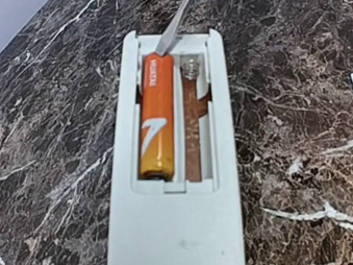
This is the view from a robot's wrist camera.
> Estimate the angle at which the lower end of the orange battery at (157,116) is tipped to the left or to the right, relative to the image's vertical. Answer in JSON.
{"direction": "none", "degrees": 0}
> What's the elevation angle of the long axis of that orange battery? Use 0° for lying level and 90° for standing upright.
9 degrees
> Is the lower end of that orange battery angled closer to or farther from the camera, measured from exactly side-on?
Closer
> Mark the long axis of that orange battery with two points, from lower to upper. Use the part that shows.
(157,180) and (157,53)
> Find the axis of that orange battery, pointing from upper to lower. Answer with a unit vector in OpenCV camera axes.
[0.03, 0.88, -0.48]
